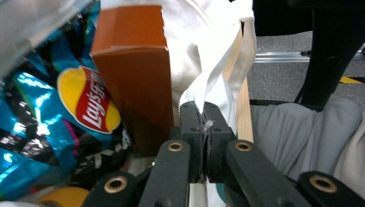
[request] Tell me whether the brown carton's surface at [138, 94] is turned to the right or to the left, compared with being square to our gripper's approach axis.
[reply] To the right.
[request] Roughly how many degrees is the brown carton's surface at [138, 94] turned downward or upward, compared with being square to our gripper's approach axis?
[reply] Downward by 30°.
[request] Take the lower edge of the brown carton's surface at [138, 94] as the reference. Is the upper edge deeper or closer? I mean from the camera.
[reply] Closer.
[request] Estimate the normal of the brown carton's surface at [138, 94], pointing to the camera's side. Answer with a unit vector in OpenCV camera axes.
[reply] (0.14, 0.73, -0.67)
